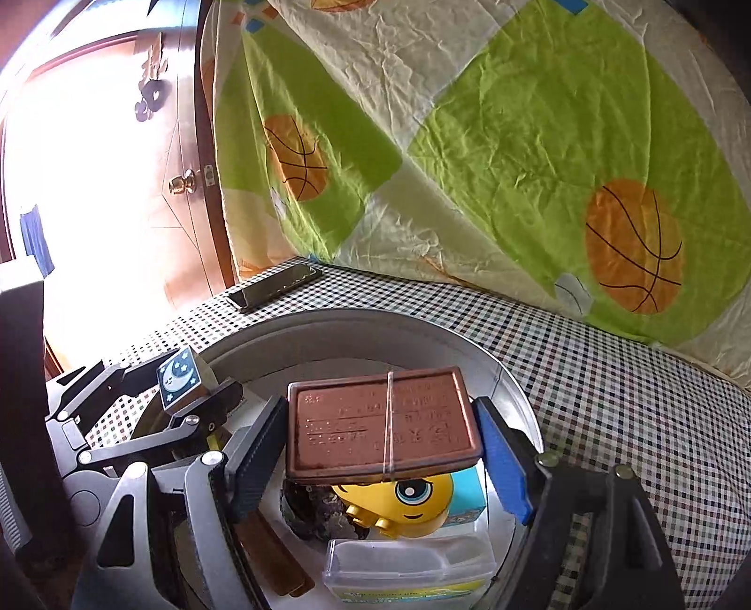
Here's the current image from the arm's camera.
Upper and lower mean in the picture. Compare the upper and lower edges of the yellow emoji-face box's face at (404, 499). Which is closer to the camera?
Lower.
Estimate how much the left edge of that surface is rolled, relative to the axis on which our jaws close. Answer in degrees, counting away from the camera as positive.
7
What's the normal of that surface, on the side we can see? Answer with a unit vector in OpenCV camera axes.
(-0.13, -0.84, -0.52)
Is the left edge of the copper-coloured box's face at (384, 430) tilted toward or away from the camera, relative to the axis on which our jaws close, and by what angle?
3° away.
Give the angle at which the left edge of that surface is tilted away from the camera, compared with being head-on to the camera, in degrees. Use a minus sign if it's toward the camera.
2
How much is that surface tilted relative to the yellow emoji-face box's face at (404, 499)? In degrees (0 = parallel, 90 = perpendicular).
13°.
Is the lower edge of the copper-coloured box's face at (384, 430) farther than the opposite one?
No.
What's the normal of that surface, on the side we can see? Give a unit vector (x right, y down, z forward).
(-0.06, -0.72, -0.70)
